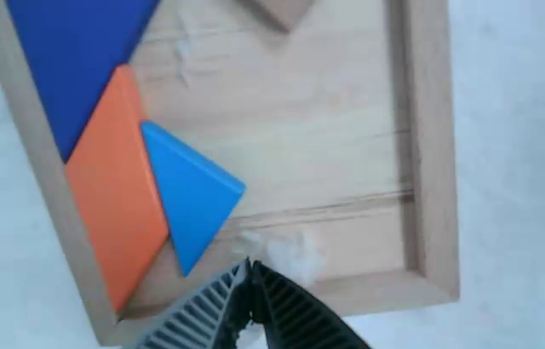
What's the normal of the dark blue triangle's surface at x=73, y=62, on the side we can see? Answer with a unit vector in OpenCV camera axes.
[0.00, 0.25, -0.97]
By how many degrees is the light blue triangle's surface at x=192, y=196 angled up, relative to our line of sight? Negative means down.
-22
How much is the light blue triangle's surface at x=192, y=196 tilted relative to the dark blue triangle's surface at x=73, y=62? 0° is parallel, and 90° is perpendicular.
4°
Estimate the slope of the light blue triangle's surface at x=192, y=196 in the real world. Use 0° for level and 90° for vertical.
2°
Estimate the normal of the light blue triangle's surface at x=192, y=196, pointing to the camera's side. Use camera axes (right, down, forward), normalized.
[0.02, 0.31, -0.95]
